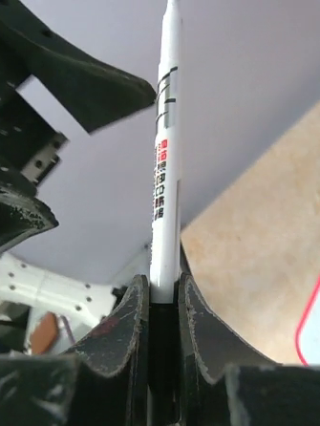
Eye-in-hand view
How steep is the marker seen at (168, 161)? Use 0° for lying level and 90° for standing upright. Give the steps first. Ends: upper (173, 0); lower (163, 303)
Axis, lower to upper (right, down, forward): x=0.03, y=-0.97, z=0.24
Up: x=-0.74, y=-0.51, z=-0.44
Result: 21 deg
